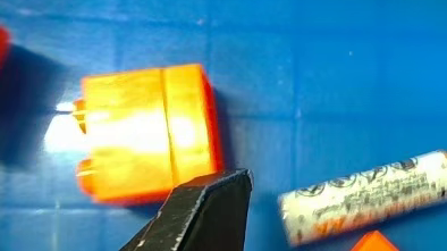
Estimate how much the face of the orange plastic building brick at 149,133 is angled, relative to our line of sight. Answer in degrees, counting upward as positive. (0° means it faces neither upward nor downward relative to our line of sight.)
17
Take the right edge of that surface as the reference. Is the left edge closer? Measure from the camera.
no
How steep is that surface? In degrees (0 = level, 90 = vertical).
3 degrees
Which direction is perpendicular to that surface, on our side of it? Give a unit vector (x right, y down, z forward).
(-0.15, -0.30, -0.94)
